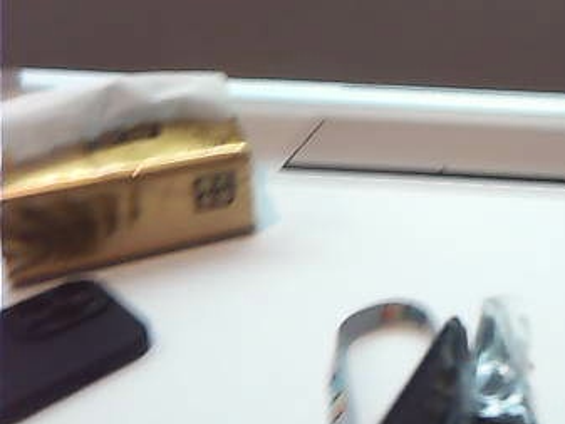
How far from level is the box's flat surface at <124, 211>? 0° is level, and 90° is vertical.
90°

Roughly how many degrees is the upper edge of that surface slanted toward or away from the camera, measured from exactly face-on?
27° toward

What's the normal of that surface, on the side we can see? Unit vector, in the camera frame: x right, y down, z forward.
(0.21, 0.46, -0.86)

